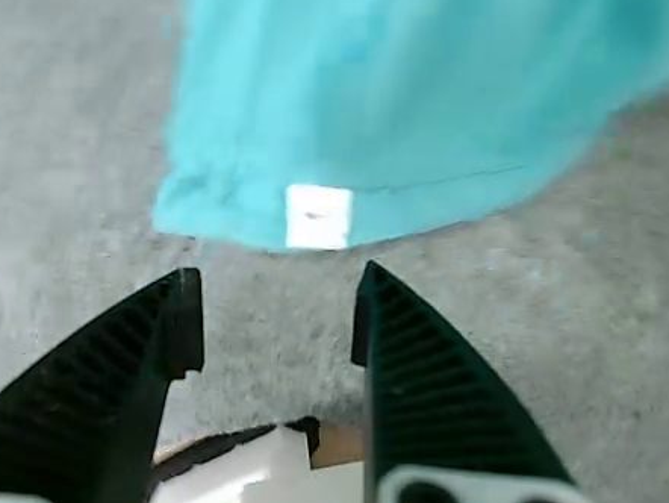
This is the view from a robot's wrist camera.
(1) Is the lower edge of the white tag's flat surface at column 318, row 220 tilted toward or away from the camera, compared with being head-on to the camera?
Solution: Away
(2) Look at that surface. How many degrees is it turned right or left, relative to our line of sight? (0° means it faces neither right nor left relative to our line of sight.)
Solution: Right by 9 deg
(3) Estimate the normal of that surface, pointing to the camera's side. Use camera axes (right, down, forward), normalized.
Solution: [0.16, 0.45, -0.88]
